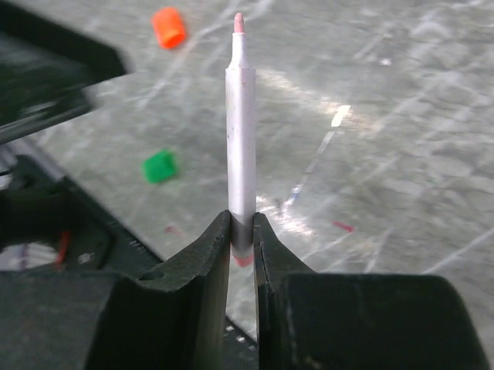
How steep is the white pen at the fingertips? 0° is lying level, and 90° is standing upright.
15 degrees

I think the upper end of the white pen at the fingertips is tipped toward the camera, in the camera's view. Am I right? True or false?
True

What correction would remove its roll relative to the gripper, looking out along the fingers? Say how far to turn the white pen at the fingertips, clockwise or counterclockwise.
0 degrees

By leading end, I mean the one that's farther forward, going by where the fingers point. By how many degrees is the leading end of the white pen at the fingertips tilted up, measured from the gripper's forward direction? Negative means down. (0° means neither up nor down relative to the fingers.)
55

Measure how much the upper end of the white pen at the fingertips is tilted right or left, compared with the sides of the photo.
Left by 1 degree

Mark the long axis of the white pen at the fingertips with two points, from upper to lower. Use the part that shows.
<240, 13> and <242, 266>

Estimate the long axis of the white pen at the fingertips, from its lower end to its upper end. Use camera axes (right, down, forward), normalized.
(-0.01, -0.96, -0.26)

